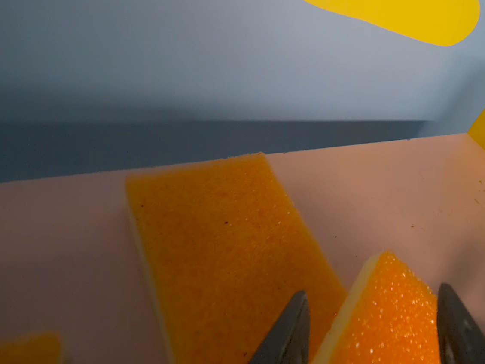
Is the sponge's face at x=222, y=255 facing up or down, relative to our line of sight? Up
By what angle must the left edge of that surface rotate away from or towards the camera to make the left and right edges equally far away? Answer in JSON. {"turn": "away", "degrees": 5}
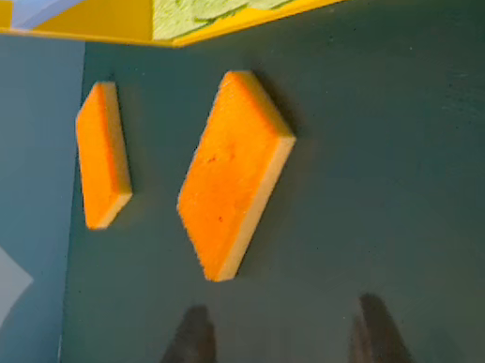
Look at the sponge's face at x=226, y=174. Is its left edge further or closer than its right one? Further
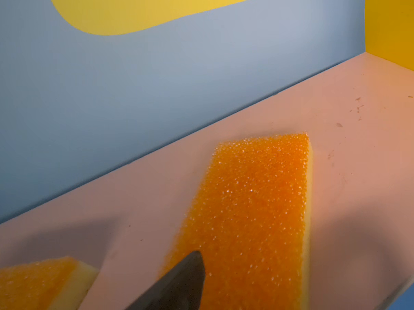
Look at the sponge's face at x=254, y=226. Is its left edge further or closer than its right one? Further
